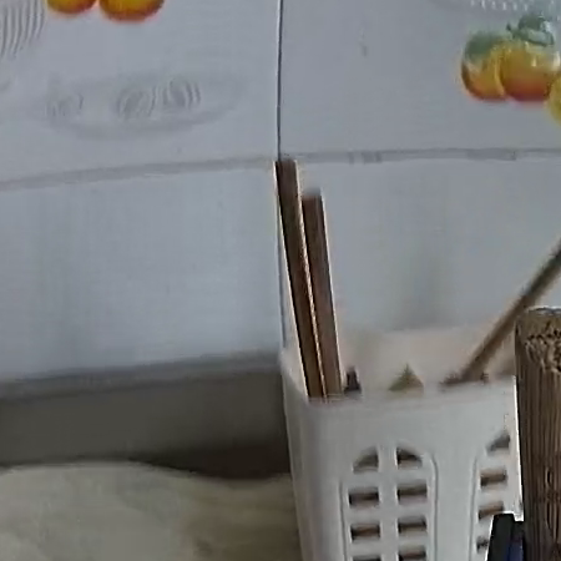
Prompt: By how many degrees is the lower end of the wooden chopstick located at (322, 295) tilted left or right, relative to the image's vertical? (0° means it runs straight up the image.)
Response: 7° right.

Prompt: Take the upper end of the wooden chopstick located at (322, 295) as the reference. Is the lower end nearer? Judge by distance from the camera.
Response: No.

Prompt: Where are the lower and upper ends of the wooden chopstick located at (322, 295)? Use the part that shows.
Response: (336, 397) and (311, 192)

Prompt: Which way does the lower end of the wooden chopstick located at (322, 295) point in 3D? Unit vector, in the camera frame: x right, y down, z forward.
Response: x=0.13, y=0.79, z=0.60

